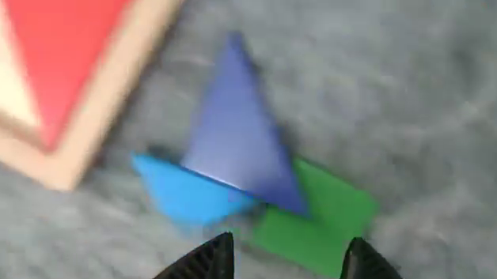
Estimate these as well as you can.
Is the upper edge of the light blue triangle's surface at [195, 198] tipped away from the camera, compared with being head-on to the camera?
No.
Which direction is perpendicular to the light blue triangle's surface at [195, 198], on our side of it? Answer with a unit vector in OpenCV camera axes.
x=0.01, y=0.13, z=-0.99
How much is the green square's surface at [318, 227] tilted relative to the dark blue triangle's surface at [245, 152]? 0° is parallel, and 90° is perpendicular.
0 degrees.
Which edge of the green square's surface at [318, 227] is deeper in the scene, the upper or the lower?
The lower edge.
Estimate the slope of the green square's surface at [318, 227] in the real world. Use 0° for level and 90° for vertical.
2 degrees.
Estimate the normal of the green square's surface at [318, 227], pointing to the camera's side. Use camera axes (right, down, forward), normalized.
x=-0.01, y=0.14, z=-0.99
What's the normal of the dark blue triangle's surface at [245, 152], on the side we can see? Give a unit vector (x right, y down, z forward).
x=-0.01, y=0.13, z=-0.99
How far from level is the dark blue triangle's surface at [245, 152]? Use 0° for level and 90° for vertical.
2 degrees.
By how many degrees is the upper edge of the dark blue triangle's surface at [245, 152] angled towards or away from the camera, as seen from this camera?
Towards the camera by 10 degrees.
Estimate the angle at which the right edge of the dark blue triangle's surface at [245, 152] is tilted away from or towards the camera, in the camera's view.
Towards the camera by 1 degree.
